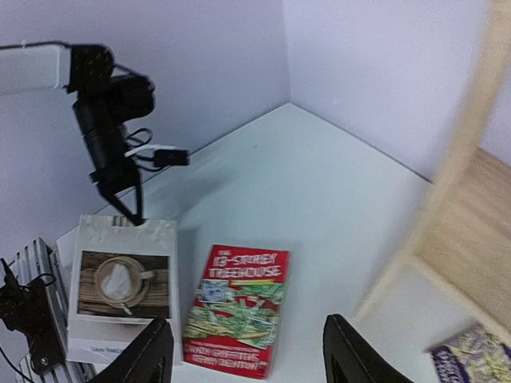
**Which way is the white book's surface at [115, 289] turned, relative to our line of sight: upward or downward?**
Upward.

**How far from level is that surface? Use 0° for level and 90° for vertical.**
20 degrees.

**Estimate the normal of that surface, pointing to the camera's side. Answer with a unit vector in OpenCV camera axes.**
[0.23, -0.60, -0.77]

